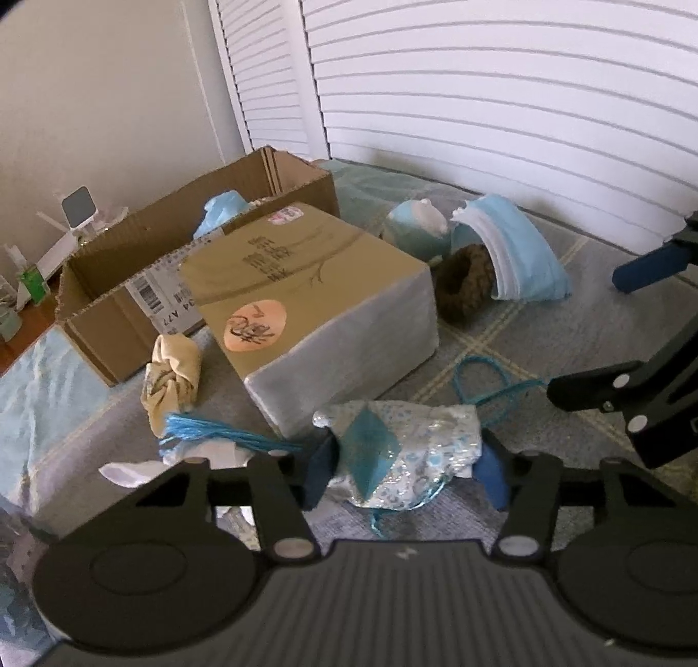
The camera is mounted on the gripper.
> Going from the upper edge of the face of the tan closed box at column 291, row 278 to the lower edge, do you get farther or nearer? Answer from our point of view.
Nearer
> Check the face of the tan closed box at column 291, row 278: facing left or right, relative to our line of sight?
Left
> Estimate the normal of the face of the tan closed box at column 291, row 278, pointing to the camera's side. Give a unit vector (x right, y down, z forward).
x=-0.20, y=-0.70, z=-0.69
